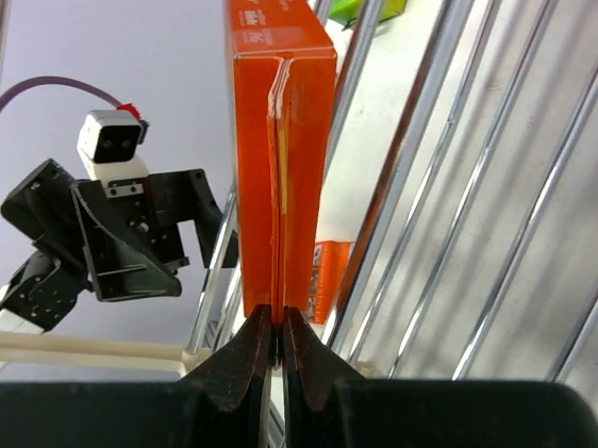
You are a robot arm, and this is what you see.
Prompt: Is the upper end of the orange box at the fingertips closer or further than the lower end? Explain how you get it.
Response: Ends: upper (285, 0); lower (275, 322)
Axis, lower to upper (right, down, forward): x=0.05, y=-0.87, z=-0.50
Result: closer

